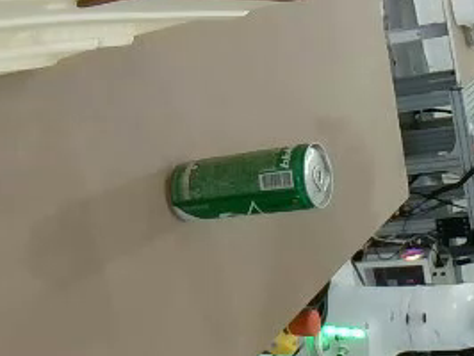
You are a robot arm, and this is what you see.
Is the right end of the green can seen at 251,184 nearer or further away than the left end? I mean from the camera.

nearer

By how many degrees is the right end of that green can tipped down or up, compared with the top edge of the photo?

9° up

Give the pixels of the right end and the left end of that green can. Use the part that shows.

332,171 and 171,197

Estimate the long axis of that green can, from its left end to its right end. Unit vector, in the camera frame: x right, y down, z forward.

(0.82, -0.14, -0.55)

